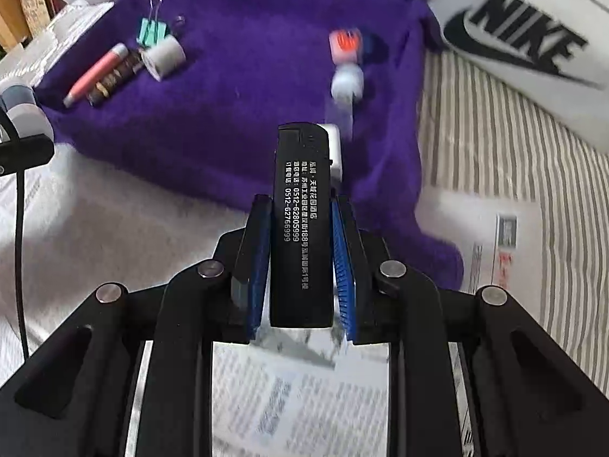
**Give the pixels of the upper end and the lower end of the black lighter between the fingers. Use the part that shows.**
<302, 122> and <302, 328>

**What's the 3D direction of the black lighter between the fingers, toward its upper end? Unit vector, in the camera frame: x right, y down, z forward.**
(0.00, -0.98, 0.20)

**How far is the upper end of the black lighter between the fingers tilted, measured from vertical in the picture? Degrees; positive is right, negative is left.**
0

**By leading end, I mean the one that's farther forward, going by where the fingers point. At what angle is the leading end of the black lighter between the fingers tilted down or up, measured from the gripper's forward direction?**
up by 45 degrees

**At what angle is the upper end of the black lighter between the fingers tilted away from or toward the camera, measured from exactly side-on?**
away by 13 degrees

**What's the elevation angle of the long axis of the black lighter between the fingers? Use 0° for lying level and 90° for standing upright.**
9 degrees

